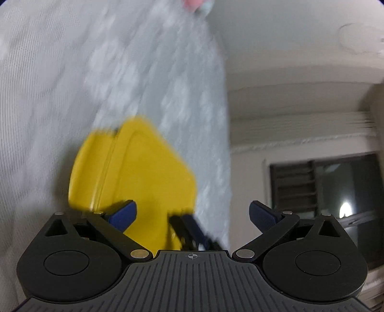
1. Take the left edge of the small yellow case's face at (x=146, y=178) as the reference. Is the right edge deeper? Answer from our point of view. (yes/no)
Yes.
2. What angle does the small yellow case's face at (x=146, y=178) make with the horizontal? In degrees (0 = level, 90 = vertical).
4°.
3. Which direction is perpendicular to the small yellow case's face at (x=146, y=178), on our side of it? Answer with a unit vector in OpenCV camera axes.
(0.92, -0.02, -0.39)
